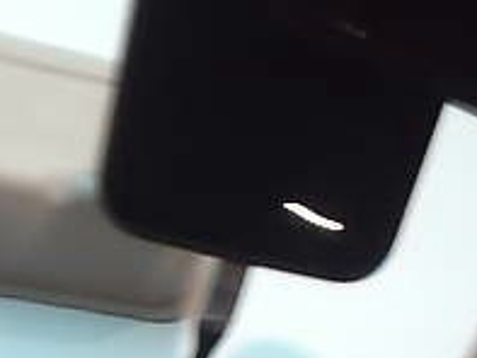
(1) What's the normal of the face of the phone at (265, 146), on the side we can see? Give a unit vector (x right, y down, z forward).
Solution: x=0.26, y=0.19, z=-0.95
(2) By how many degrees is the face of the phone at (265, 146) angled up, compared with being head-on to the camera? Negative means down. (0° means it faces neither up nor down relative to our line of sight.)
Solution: -10
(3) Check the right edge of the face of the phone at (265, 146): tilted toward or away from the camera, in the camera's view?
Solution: away
